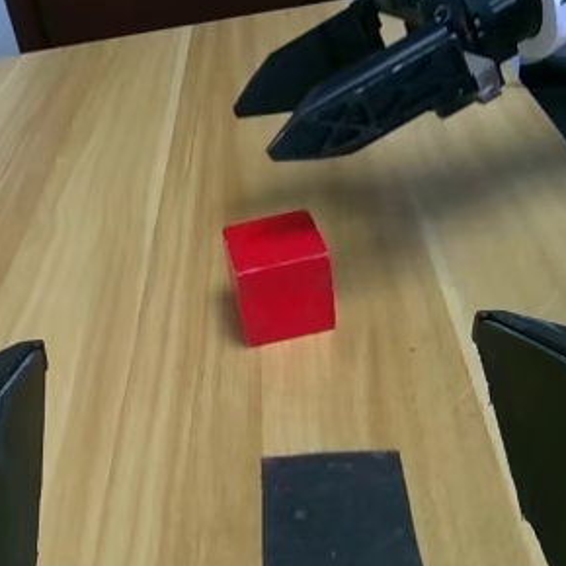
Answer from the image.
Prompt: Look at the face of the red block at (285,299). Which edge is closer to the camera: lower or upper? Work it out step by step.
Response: Normal (right, down, forward): x=0.24, y=0.45, z=-0.86
Result: Upper.

